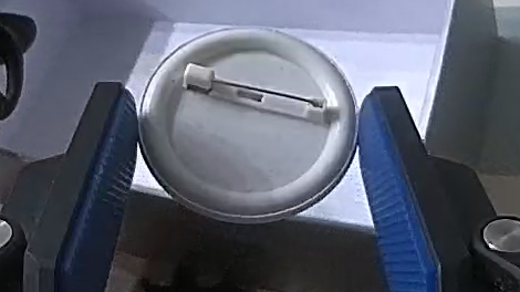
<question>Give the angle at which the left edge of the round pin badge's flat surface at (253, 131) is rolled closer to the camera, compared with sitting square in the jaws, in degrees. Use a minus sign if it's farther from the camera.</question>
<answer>-2</answer>
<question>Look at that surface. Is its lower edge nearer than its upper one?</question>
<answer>Yes</answer>
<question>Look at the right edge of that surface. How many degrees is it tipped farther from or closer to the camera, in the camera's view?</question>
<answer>1 degree closer to the camera</answer>
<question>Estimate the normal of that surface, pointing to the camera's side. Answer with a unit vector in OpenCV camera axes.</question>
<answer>[-0.01, -0.25, -0.97]</answer>
